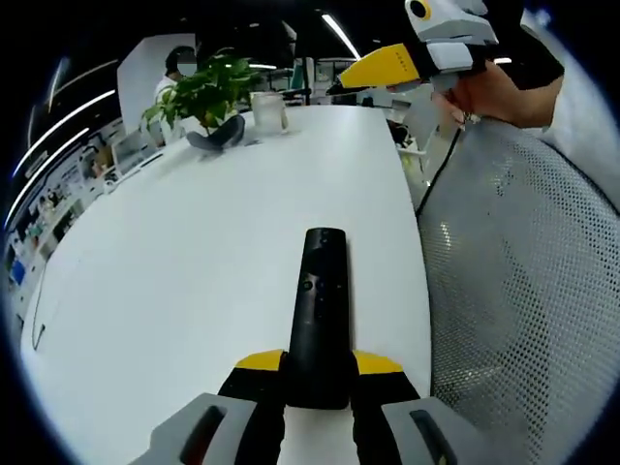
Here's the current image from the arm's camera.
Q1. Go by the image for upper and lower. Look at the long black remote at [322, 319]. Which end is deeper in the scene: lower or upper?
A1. the upper end

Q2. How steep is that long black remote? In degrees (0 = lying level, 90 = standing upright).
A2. 4°

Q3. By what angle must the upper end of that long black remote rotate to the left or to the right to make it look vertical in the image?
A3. turn it 4° to the left

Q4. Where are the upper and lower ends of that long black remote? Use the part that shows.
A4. [327, 228] and [316, 408]

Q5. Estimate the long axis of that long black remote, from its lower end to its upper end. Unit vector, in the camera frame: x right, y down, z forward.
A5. (0.09, -0.71, 0.70)

